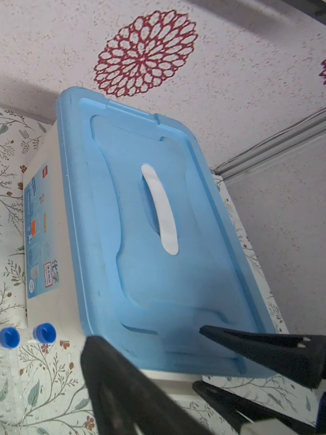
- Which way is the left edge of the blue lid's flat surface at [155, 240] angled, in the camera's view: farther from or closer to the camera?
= closer
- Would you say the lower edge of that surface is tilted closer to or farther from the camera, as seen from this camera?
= closer
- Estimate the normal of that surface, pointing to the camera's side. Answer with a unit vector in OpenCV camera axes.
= (0.75, -0.40, -0.53)
